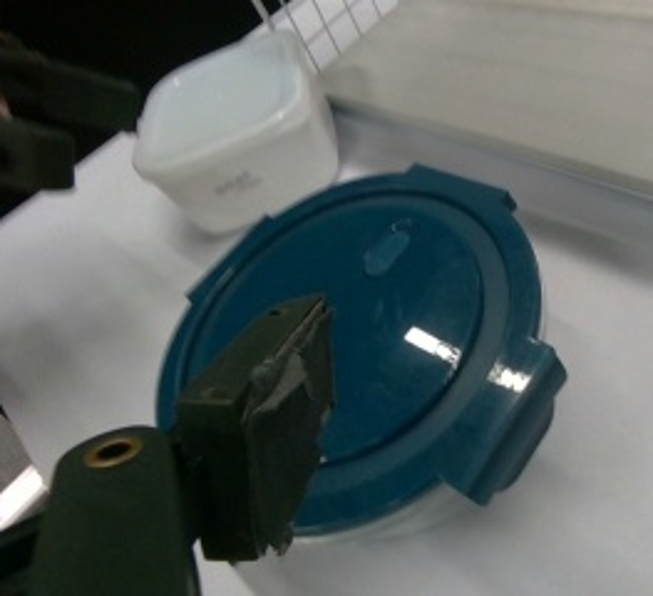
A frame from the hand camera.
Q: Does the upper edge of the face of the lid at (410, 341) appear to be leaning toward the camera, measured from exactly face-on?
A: No
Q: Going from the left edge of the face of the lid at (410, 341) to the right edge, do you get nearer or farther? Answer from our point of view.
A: Nearer
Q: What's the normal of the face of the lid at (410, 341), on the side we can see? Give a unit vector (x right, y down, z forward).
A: x=-0.47, y=-0.55, z=-0.69
